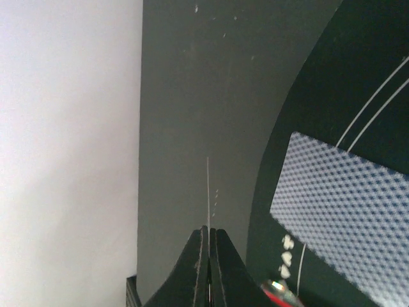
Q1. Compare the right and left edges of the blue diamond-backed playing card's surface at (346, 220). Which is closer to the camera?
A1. the right edge

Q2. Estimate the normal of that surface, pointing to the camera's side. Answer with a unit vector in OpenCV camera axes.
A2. (-0.86, 0.06, -0.51)

